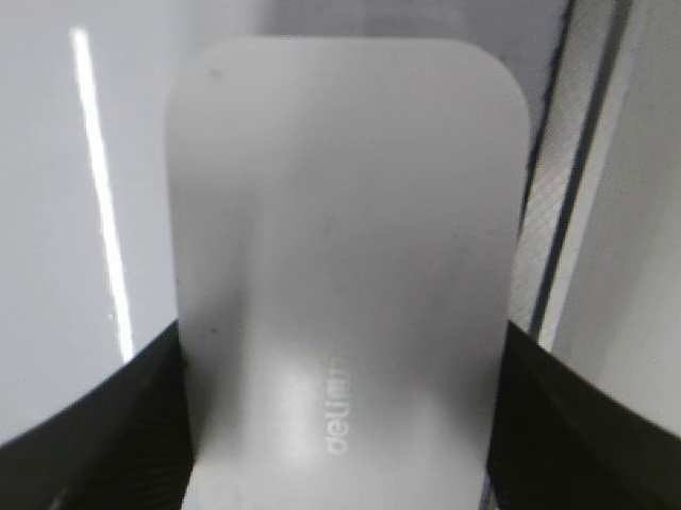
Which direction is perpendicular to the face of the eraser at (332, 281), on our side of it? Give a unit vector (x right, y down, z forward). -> (-0.05, 0.28, -0.96)
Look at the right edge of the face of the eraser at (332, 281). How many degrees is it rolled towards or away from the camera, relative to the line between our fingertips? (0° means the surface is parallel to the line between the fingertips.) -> 4 degrees towards the camera.
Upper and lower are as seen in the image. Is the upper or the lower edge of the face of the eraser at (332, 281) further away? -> The lower edge.
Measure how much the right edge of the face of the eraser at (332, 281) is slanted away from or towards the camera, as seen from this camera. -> 4 degrees towards the camera.
